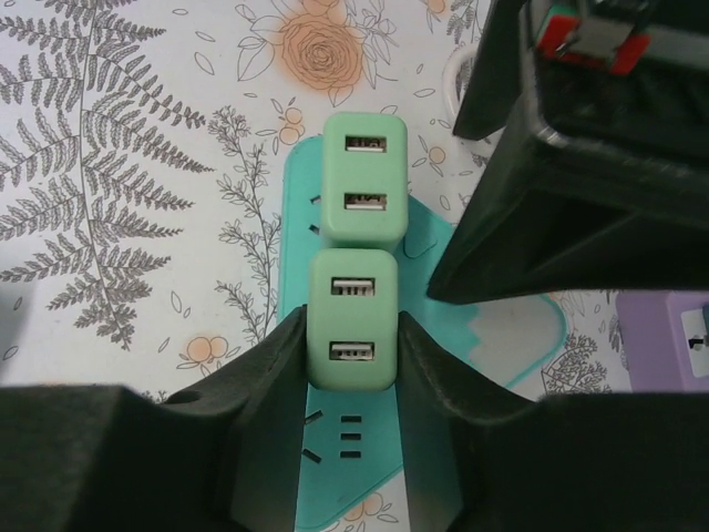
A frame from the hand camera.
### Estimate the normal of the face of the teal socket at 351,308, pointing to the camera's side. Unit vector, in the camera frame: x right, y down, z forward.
(0.04, -0.12, -0.99)

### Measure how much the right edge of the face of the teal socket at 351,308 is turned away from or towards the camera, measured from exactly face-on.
away by 2°

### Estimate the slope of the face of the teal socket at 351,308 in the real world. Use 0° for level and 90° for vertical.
14°

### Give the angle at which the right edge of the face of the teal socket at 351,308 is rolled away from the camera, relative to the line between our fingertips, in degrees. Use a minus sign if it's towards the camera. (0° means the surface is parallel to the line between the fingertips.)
3

